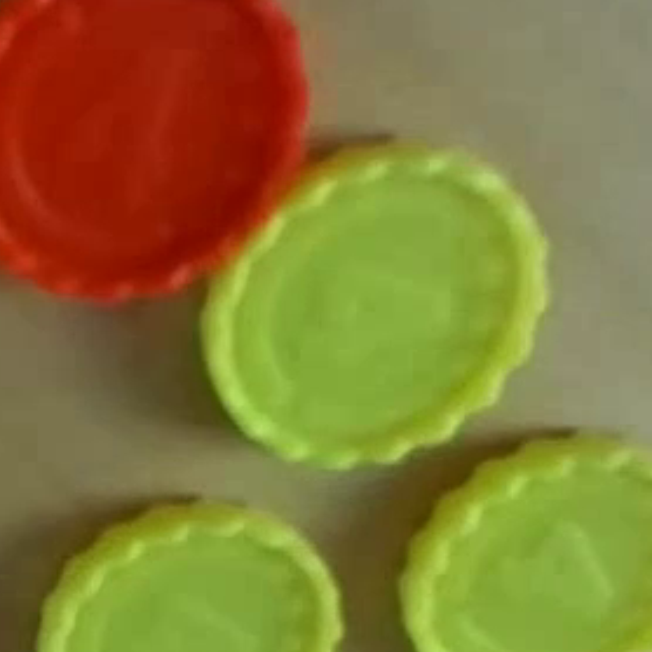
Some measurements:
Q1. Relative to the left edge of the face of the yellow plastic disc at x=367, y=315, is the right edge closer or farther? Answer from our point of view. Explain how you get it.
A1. Normal (right, down, forward): (0.26, 0.43, -0.87)
Result: farther

